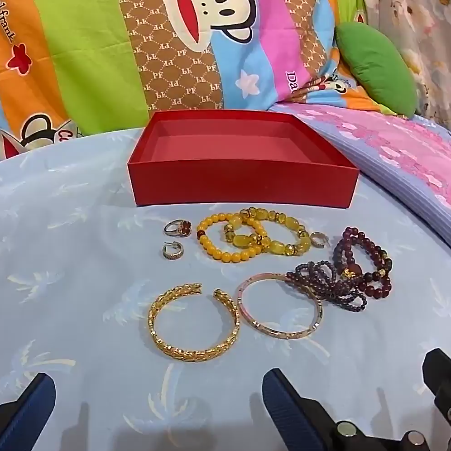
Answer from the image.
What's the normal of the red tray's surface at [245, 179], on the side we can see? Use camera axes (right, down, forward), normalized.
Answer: (0.08, 0.60, -0.80)
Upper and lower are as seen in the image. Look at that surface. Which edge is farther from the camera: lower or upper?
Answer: Lower.
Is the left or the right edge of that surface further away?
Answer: Right.
